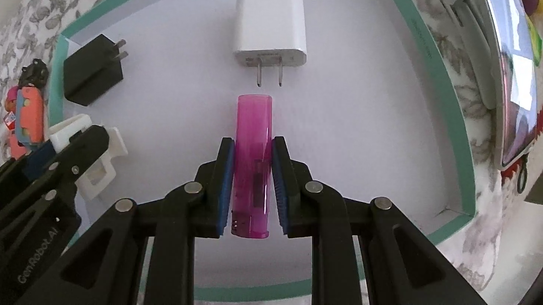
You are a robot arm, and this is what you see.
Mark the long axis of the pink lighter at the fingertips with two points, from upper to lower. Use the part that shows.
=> (257, 94) and (246, 238)
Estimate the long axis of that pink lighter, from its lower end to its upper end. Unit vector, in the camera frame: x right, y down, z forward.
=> x=0.06, y=-1.00, z=0.04
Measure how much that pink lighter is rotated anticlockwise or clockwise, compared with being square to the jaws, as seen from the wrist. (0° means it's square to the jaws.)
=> clockwise by 5 degrees
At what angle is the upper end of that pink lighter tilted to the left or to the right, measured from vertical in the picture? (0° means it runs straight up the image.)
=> to the right by 4 degrees
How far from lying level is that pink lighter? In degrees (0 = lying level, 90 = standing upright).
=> 3 degrees
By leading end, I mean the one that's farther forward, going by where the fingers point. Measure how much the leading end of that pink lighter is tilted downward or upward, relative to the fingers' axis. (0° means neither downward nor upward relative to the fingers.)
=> upward by 56 degrees
